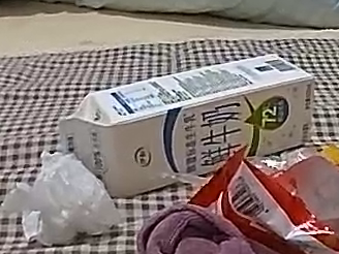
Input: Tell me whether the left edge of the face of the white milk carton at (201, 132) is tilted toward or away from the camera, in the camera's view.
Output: toward
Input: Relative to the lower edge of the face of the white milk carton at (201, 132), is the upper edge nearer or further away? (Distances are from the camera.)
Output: nearer
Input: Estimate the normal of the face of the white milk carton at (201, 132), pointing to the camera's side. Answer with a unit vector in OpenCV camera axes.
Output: x=0.40, y=0.32, z=-0.86
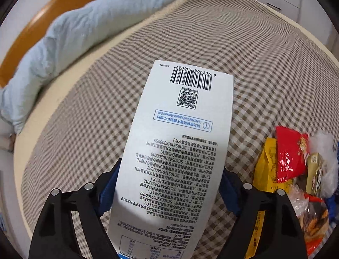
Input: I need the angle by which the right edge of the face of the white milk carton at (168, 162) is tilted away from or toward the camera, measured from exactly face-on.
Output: 4° toward
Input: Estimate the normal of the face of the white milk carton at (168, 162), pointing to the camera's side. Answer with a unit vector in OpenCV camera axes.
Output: x=-0.07, y=-0.26, z=-0.96
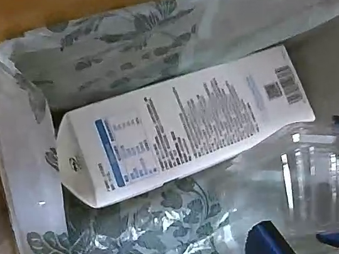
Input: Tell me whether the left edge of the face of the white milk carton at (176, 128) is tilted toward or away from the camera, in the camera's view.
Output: toward
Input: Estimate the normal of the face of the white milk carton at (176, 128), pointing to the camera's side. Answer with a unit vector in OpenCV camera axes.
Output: x=0.28, y=-0.18, z=-0.94
